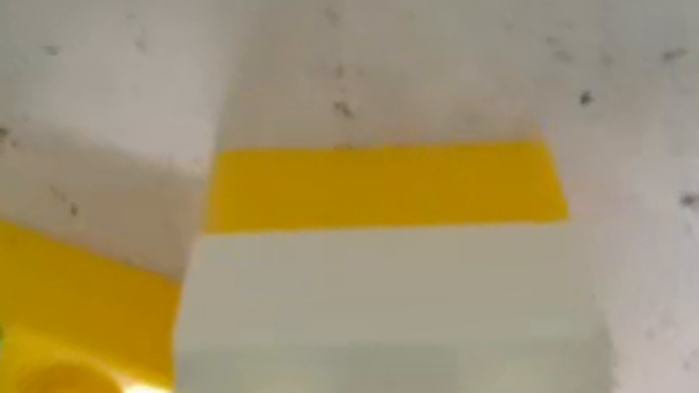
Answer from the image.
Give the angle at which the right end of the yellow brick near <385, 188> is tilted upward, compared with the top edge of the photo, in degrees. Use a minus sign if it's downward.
2

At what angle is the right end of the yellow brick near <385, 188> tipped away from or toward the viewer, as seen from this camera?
Away by 5°

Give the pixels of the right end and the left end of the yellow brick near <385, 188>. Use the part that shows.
<566, 180> and <204, 195>

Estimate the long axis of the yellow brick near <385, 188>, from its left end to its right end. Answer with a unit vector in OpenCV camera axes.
x=1.00, y=-0.04, z=0.06

